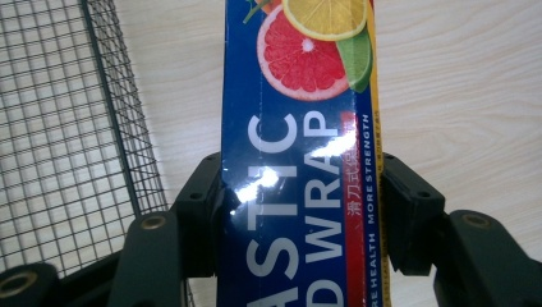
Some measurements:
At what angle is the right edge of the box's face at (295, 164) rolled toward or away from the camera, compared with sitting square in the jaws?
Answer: 1° toward
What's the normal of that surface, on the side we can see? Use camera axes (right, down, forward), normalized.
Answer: [-0.01, -0.17, -0.99]
